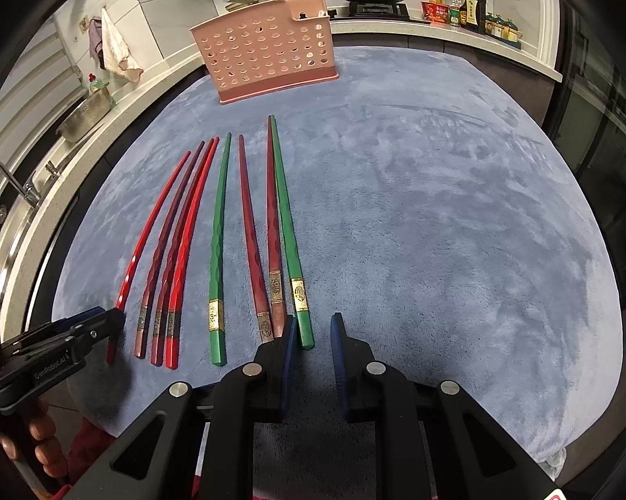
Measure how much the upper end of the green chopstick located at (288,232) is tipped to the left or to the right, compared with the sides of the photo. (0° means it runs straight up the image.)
left by 9 degrees
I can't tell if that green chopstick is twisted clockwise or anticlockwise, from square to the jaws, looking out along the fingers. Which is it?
anticlockwise
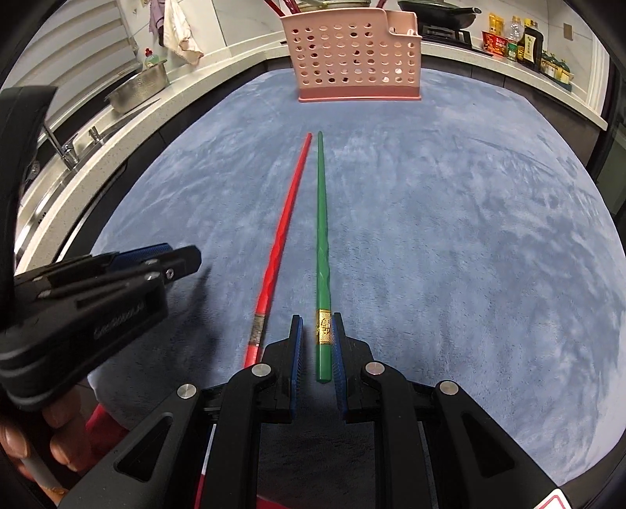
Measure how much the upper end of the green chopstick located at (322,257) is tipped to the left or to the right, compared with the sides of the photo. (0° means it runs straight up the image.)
left by 1 degree
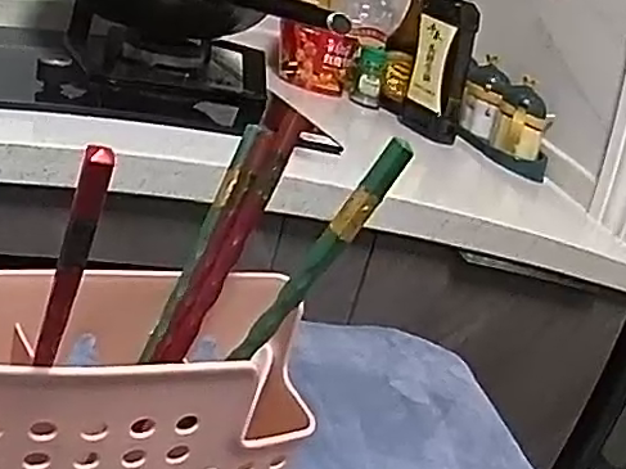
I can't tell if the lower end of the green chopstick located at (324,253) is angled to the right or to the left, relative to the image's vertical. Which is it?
left
